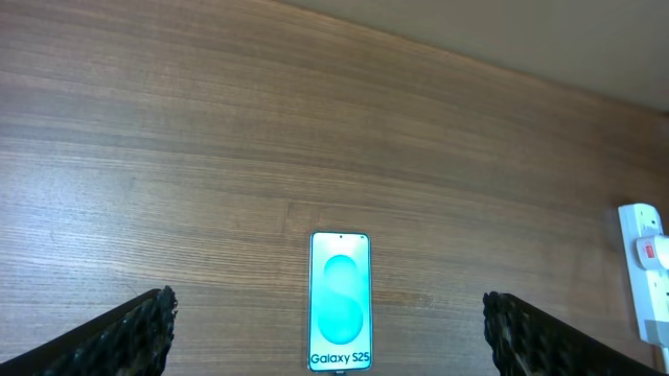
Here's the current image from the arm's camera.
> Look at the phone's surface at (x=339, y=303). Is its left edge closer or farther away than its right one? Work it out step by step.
Normal (right, down, forward): [0.23, -0.28, -0.93]
Result: closer
